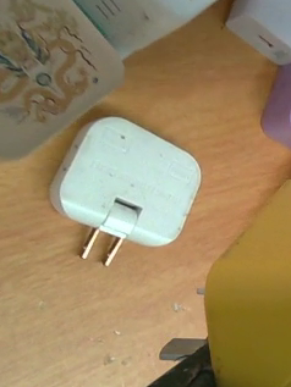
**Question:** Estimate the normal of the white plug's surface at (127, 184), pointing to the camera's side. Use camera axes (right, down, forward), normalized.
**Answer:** (0.39, -0.03, -0.92)

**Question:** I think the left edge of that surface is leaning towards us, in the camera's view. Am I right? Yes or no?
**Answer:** yes

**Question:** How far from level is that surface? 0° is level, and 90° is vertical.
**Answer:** 1 degree

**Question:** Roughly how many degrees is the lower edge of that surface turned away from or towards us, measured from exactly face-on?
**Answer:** 3 degrees towards us

